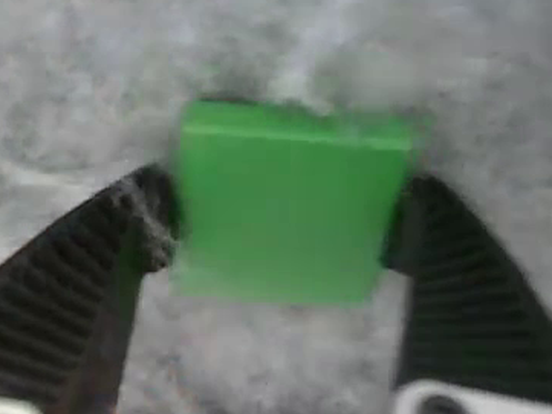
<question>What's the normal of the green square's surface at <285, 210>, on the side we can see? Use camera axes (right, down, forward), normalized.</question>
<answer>(0.01, 0.63, -0.77)</answer>
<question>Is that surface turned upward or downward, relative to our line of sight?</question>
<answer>down</answer>
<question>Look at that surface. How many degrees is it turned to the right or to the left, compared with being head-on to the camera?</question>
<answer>2 degrees right</answer>
